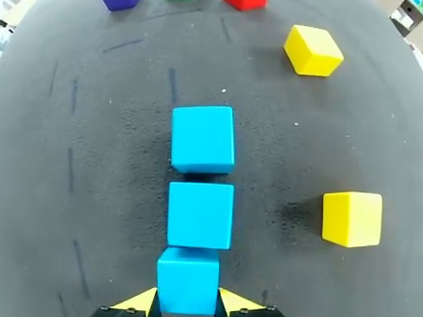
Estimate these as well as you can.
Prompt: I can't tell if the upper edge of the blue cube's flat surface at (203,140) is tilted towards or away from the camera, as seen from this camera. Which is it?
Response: Away

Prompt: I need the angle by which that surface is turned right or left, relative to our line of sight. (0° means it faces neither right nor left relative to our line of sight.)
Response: 3° left

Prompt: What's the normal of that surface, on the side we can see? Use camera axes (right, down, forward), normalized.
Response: (-0.02, -0.23, -0.97)

